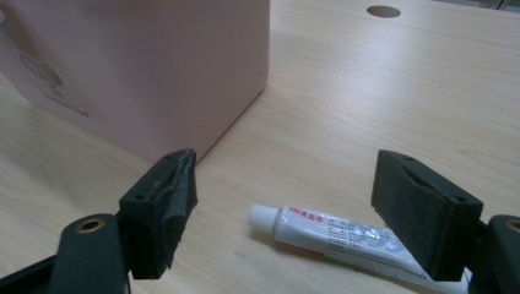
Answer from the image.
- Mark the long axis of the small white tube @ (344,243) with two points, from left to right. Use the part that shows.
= (251,209) and (469,288)
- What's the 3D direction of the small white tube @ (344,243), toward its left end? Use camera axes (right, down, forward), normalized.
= (-0.93, -0.29, 0.23)
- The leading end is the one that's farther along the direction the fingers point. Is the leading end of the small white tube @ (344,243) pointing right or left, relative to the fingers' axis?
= Left
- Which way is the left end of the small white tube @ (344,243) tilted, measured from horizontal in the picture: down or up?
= Up
